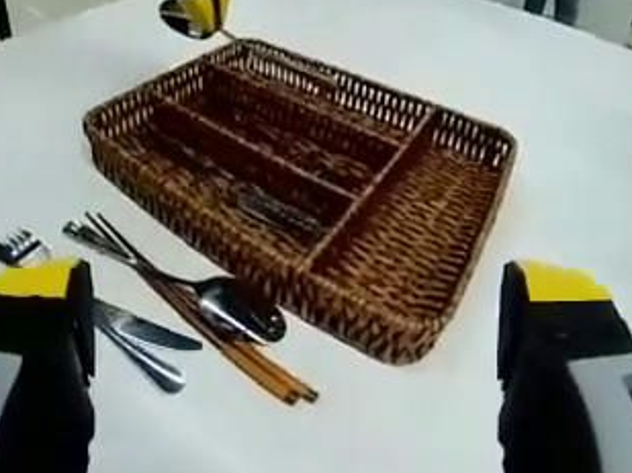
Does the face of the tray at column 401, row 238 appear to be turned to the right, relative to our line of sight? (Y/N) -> Y
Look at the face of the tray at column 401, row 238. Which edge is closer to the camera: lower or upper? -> Lower.
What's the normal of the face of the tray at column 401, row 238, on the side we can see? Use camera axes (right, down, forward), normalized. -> [0.09, -0.63, -0.77]
